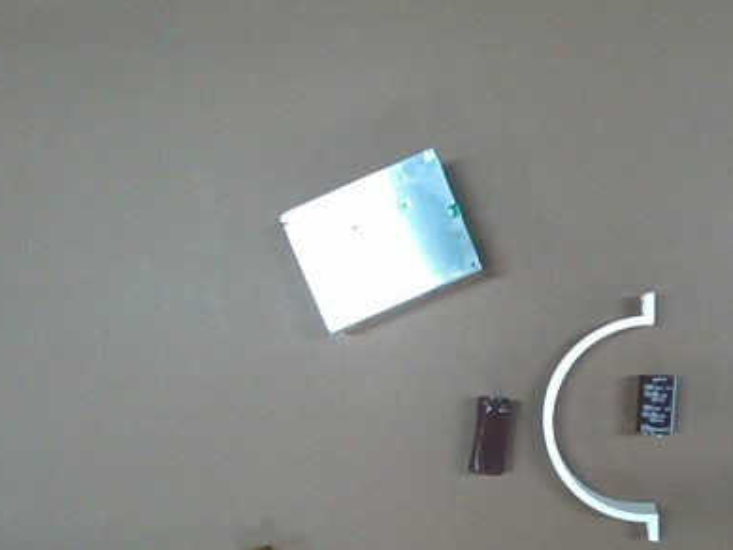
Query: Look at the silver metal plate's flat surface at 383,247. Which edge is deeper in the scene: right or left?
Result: The left edge.
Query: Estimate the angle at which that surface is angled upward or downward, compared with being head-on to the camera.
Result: Upward by 6°.
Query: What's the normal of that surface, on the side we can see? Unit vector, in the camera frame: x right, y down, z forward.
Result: (-0.21, -0.07, -0.98)
